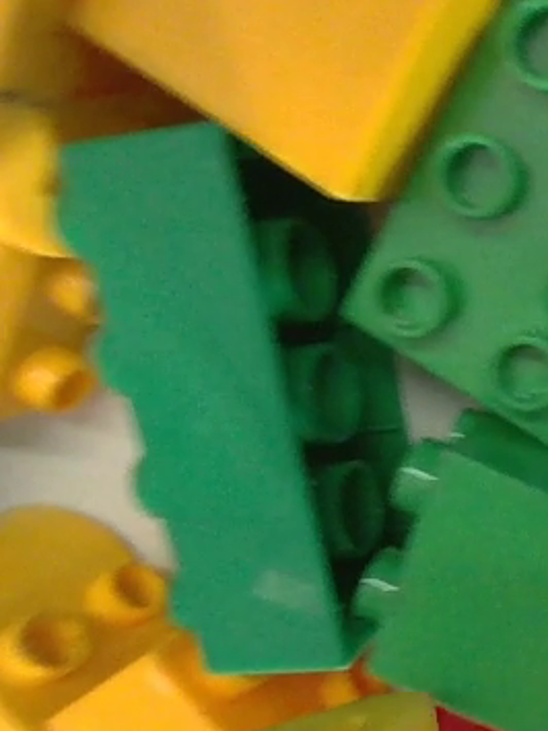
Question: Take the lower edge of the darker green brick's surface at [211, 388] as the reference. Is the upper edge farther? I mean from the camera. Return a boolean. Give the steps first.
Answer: Normal (right, down, forward): (-0.52, 0.19, -0.83)
Result: false

